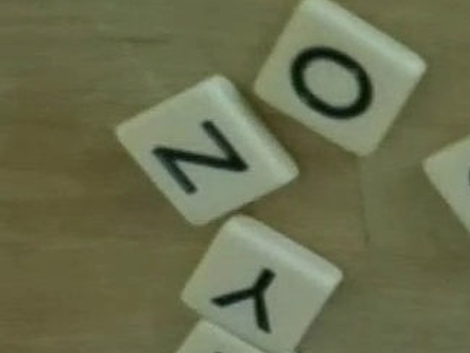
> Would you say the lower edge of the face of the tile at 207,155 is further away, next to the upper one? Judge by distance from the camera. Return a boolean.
True
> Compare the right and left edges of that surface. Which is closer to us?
Right
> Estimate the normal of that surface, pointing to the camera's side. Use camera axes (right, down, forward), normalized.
(-0.46, 0.41, -0.79)
